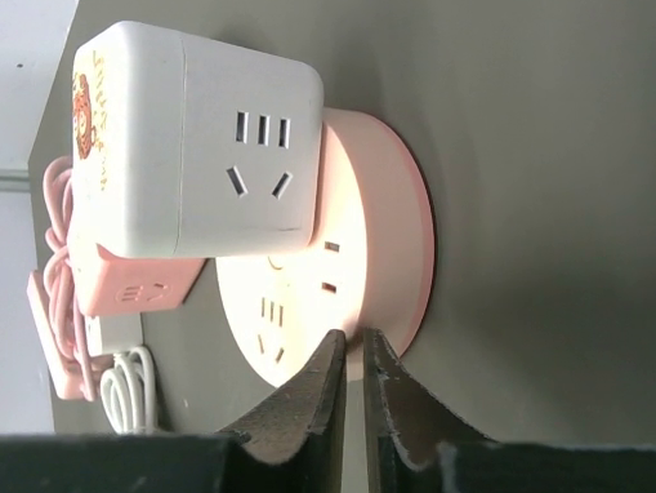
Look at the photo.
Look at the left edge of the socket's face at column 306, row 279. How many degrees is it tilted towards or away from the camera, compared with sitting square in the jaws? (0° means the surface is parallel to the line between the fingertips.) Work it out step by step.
Normal (right, down, forward): x=-0.81, y=0.01, z=-0.59
Line between the fingertips: x=1.00, y=0.01, z=-0.07
Result: 50 deg away from the camera.
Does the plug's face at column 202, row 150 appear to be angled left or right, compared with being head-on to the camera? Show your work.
Normal (right, down, forward): x=0.53, y=0.18, z=-0.83
Result: Right.
